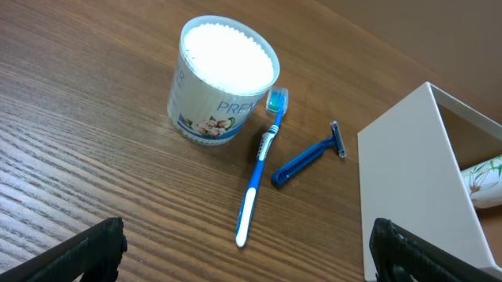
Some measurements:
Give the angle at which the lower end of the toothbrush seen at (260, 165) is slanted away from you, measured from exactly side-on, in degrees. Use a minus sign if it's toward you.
-38
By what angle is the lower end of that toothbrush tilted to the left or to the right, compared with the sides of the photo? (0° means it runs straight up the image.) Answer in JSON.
{"direction": "left", "degrees": 17}
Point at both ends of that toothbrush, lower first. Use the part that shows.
(235, 245) and (283, 88)
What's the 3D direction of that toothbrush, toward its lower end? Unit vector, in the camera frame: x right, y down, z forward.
(-0.27, 0.74, -0.62)
